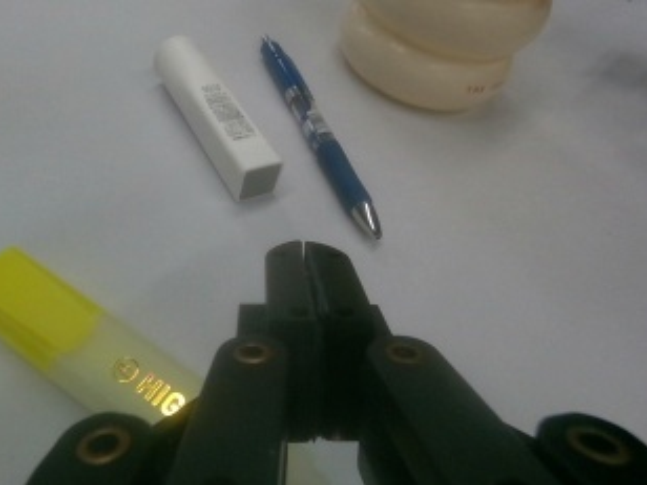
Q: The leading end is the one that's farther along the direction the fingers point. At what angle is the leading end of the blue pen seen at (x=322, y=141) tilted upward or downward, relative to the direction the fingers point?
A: 37 degrees up
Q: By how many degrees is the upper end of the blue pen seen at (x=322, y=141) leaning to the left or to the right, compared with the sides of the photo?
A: 29 degrees left
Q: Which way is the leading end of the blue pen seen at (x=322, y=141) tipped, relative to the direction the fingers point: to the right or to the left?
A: left
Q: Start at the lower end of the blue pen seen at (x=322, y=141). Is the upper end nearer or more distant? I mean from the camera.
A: more distant
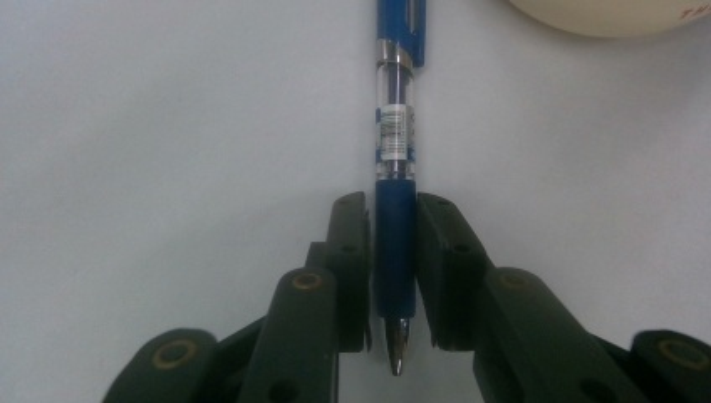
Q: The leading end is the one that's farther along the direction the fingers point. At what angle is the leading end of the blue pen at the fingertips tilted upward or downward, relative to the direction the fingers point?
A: 64 degrees up
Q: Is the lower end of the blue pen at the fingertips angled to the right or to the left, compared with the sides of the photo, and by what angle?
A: 0 degrees
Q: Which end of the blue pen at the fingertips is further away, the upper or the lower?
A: upper
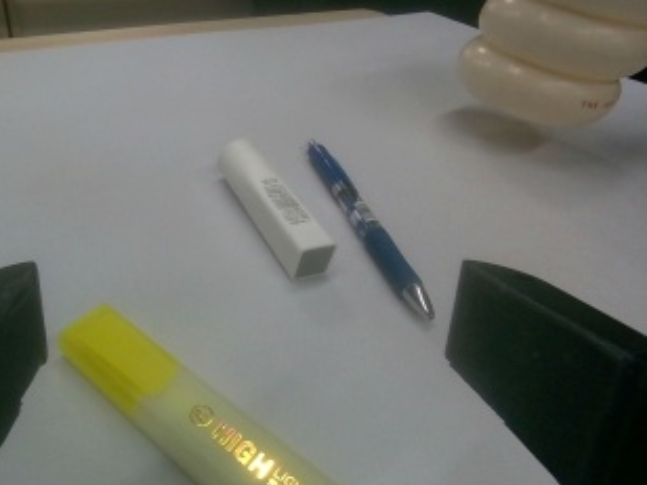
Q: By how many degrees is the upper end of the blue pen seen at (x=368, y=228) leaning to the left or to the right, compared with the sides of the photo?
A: 34 degrees left
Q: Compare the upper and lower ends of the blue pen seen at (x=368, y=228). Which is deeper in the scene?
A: upper
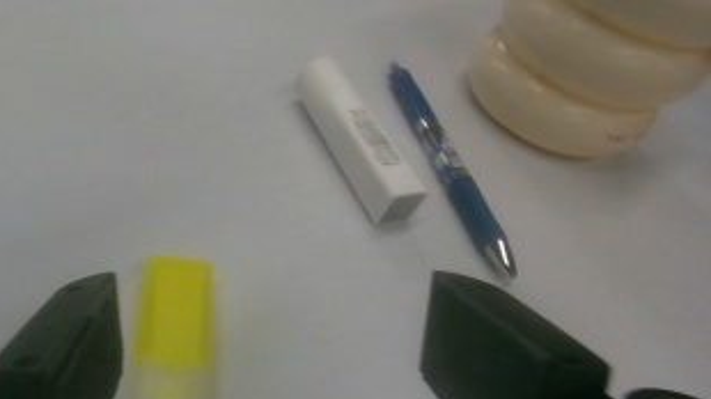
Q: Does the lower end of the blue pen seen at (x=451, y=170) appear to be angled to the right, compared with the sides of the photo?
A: yes
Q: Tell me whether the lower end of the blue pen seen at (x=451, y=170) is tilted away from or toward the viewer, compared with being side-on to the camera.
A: toward
